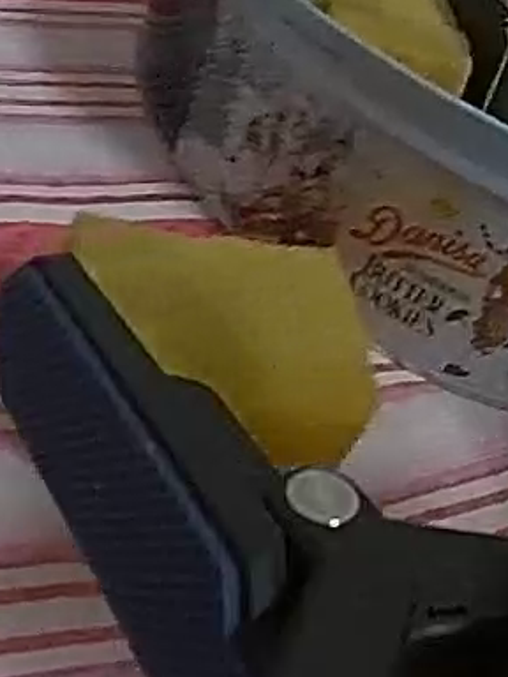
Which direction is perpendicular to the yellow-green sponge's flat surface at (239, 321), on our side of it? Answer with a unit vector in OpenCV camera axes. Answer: (0.39, -0.66, -0.64)
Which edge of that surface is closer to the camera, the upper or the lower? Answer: lower
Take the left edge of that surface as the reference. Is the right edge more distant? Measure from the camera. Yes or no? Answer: yes
